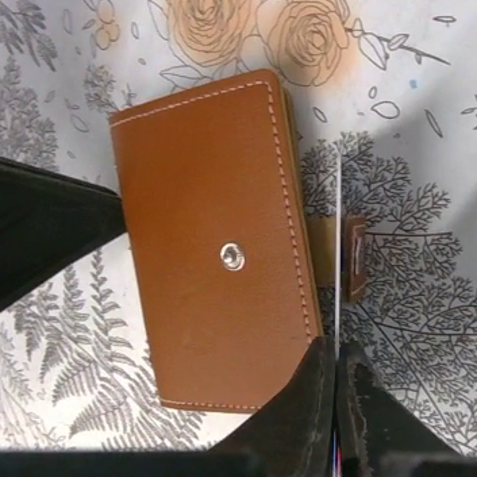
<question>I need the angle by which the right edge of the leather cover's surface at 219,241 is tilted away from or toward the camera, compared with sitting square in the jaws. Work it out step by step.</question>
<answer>Normal (right, down, forward): x=-0.61, y=0.13, z=-0.79
Line between the fingertips: x=0.98, y=-0.01, z=-0.18
Result: Toward the camera by 27 degrees</answer>
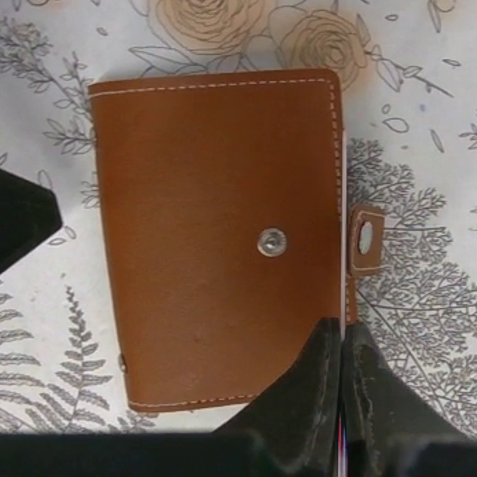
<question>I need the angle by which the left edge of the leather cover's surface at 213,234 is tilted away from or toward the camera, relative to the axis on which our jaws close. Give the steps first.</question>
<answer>Normal (right, down, forward): x=-0.06, y=0.11, z=-0.99
Line between the fingertips: x=0.98, y=-0.01, z=-0.19
Result: Toward the camera by 7 degrees</answer>
